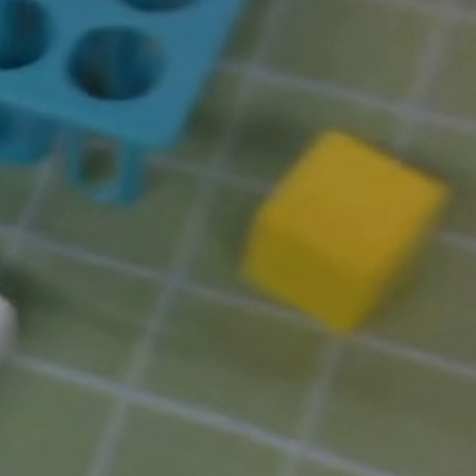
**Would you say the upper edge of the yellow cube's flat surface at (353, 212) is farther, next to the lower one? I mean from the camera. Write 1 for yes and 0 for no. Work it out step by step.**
Normal (right, down, forward): [0.14, -0.51, -0.85]
Result: 1

